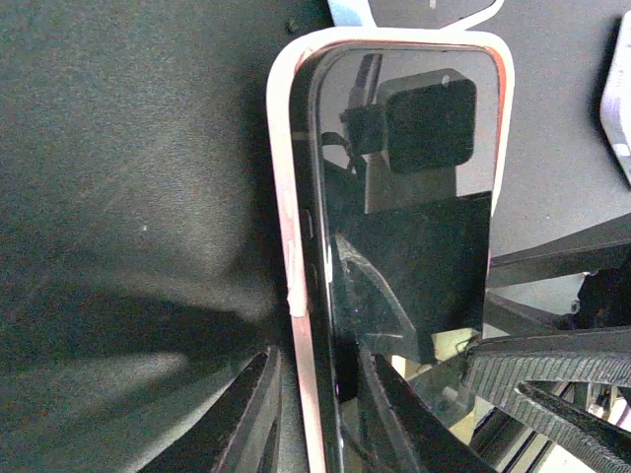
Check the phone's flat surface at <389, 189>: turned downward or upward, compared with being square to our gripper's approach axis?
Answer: upward
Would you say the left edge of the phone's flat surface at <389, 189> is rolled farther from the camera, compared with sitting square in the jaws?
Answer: no
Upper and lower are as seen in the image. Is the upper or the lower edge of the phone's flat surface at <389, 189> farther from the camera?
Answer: the lower edge
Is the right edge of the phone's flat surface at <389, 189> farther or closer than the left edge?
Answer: farther
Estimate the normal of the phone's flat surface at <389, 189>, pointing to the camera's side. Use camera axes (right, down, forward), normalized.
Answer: x=0.57, y=0.20, z=-0.80
